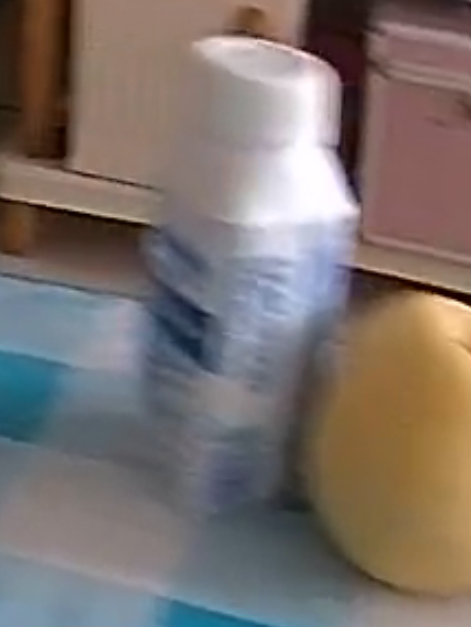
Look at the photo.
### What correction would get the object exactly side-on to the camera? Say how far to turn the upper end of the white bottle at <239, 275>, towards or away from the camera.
turn it away from the camera by 21 deg

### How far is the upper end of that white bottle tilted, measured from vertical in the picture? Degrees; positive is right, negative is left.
6

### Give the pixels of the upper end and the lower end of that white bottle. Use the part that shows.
<254, 36> and <207, 513>

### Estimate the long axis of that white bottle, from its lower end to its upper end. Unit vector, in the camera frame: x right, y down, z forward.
(0.13, -0.92, -0.37)

